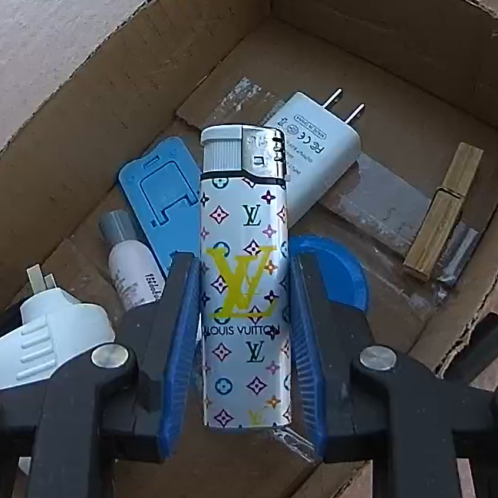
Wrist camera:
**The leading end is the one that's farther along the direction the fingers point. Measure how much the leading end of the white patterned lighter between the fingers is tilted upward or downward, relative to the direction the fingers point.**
up by 59°

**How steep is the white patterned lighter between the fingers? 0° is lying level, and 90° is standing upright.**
13°

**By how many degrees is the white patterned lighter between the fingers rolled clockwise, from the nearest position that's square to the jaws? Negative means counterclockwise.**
1

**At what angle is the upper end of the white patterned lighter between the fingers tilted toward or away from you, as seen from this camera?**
0°

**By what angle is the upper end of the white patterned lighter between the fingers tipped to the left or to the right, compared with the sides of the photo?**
right by 1°

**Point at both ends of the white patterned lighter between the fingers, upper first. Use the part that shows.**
(247, 125) and (243, 430)

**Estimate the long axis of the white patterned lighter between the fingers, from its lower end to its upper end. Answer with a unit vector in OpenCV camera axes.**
[0.01, -1.00, 0.07]

